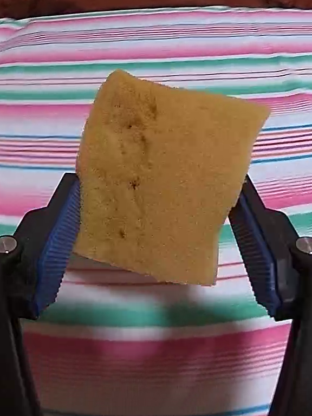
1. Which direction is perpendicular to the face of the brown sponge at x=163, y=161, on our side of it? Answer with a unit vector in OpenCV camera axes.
x=-0.32, y=-0.01, z=-0.95
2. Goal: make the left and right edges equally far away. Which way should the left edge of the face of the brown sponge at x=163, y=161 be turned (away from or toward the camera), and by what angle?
Turn it 18° toward the camera
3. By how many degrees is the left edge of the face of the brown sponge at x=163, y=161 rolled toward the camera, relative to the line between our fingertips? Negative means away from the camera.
-19
